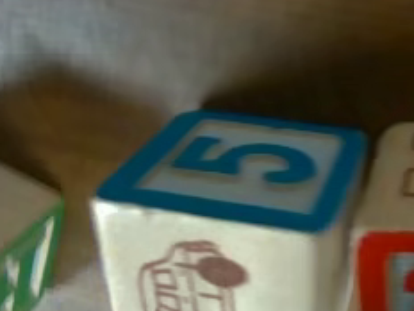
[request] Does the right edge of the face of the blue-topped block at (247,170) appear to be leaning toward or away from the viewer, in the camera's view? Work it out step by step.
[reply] Normal (right, down, forward): (-0.11, -0.85, -0.51)
Result: Toward.
